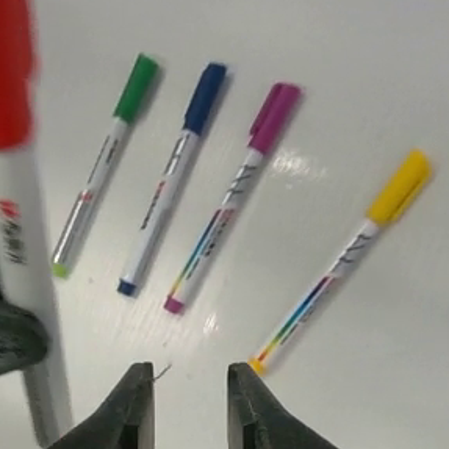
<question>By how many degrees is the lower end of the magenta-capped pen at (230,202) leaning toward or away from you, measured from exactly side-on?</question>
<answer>6 degrees toward me</answer>
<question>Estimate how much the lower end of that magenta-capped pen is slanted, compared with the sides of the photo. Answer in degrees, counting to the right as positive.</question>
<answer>-27</answer>
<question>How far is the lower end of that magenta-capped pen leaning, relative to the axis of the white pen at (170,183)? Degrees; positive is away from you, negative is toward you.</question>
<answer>3</answer>
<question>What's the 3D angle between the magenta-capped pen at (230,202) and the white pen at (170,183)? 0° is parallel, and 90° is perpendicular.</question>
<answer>6 degrees</answer>
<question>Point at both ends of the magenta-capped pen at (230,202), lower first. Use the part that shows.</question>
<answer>(173,313) and (291,84)</answer>
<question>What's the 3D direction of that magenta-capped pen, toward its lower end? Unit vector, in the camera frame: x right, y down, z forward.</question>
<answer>x=-0.46, y=0.88, z=-0.07</answer>
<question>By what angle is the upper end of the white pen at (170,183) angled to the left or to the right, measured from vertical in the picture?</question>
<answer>22 degrees to the right</answer>
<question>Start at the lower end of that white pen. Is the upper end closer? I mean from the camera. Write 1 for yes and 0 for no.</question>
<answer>0</answer>
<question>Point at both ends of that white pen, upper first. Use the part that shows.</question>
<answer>(218,64) and (125,295)</answer>
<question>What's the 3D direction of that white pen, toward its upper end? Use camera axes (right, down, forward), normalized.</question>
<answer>x=0.37, y=-0.92, z=0.12</answer>
